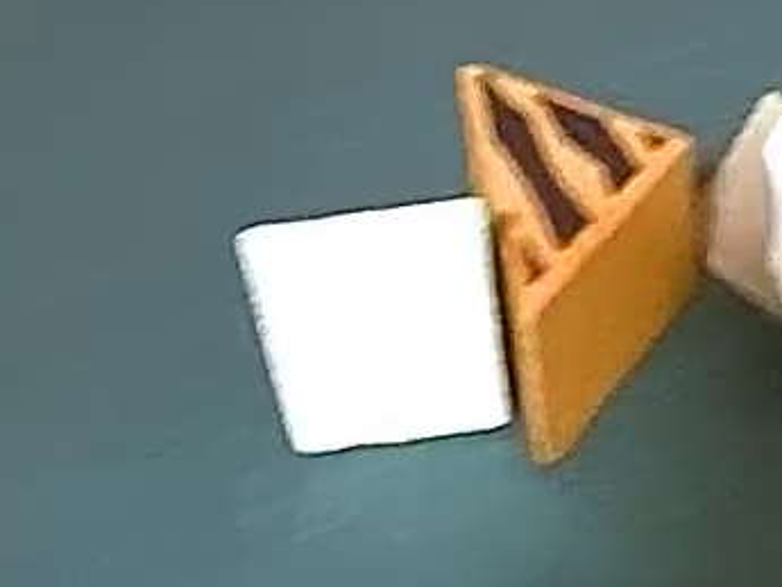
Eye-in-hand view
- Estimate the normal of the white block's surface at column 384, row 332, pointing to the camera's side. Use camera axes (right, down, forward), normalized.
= [-0.02, 0.69, -0.73]
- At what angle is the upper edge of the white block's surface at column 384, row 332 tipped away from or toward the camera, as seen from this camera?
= 45 degrees toward the camera
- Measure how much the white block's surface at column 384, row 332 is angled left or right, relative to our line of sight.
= 2 degrees left
